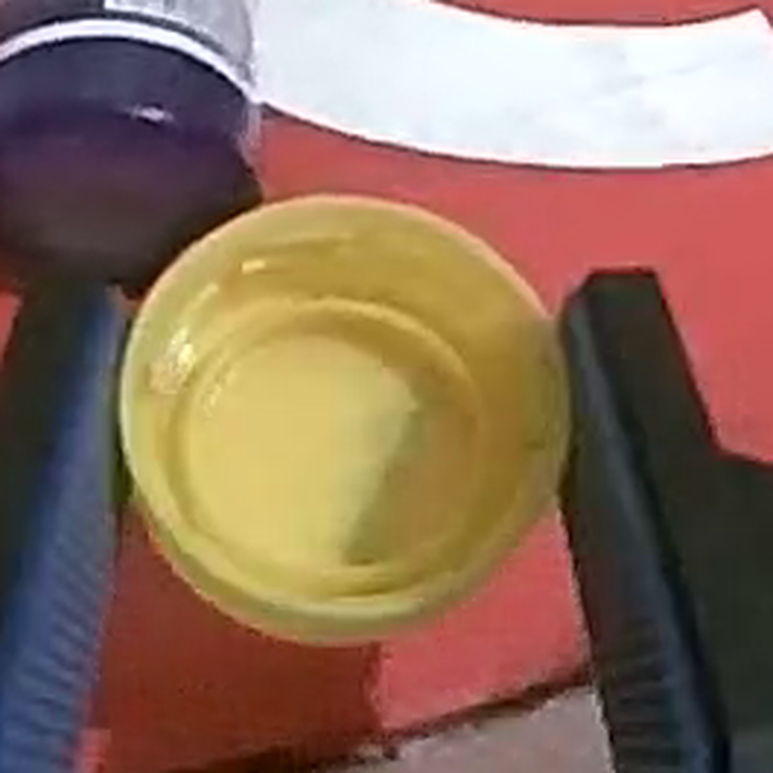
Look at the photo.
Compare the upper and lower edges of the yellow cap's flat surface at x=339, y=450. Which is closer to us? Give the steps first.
Normal (right, down, forward): (0.20, -0.28, -0.94)
Result: Lower
